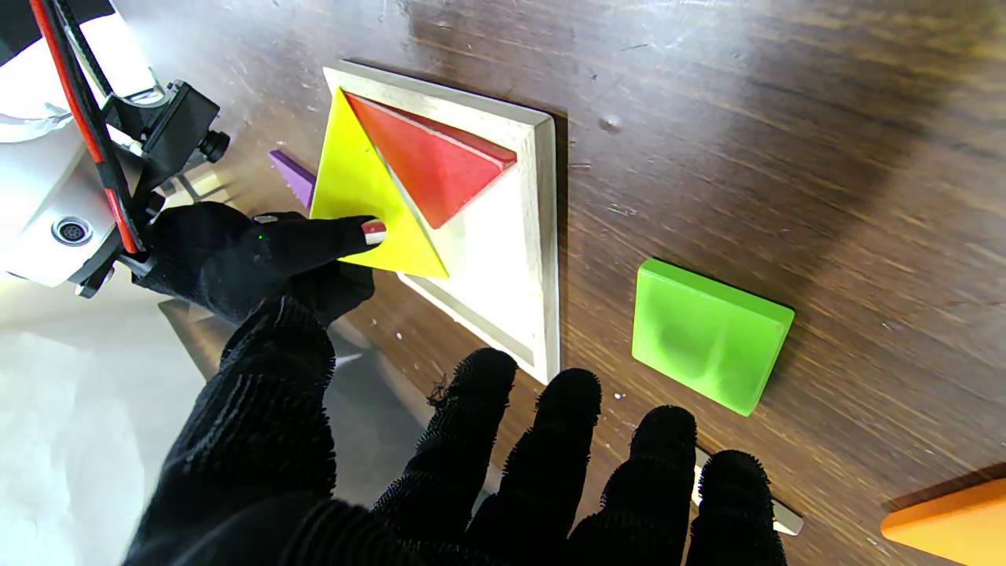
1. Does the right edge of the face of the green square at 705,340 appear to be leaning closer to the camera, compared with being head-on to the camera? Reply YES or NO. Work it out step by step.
Normal (right, down, forward): (-0.70, 0.53, -0.47)
Result: YES
